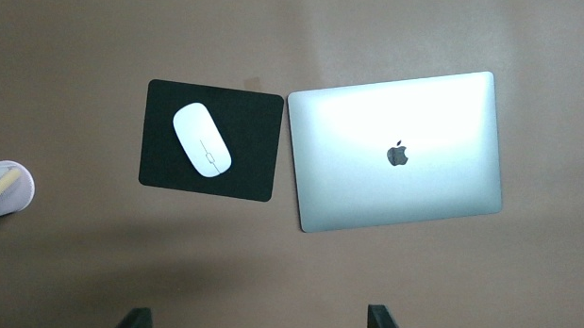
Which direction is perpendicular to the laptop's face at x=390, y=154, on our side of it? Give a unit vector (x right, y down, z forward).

x=0.00, y=0.04, z=-1.00

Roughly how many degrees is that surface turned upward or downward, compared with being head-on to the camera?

downward by 1 deg

